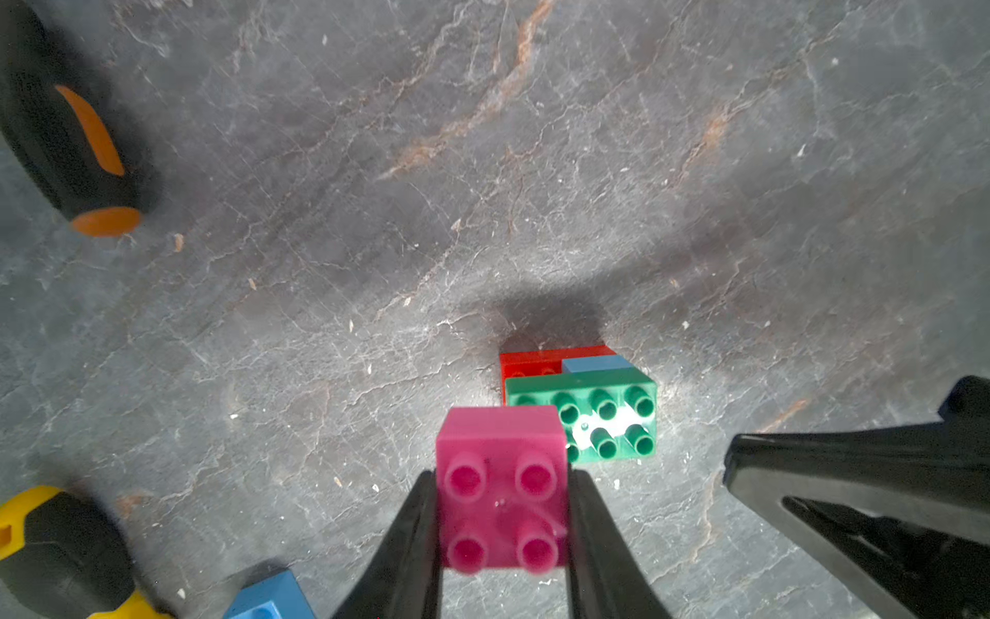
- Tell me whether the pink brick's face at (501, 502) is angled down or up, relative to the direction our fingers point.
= Up.
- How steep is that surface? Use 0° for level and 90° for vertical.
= 9°.
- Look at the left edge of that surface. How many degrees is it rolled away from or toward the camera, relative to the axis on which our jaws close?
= 0°.
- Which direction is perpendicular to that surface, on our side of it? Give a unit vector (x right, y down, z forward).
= [-0.01, -0.03, -1.00]
